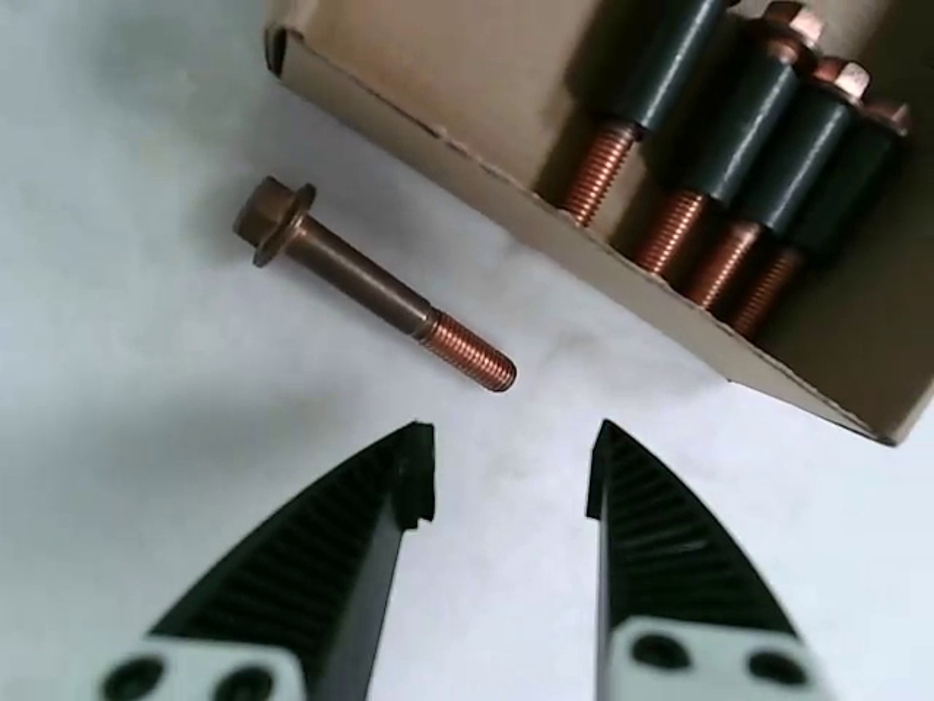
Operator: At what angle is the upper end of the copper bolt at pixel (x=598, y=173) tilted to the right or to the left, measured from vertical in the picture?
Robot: to the right by 27°
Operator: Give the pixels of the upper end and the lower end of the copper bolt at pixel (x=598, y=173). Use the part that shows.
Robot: (x=624, y=121) and (x=572, y=222)
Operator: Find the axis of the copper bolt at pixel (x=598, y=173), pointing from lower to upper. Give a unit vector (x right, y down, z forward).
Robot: (0.45, -0.89, -0.09)
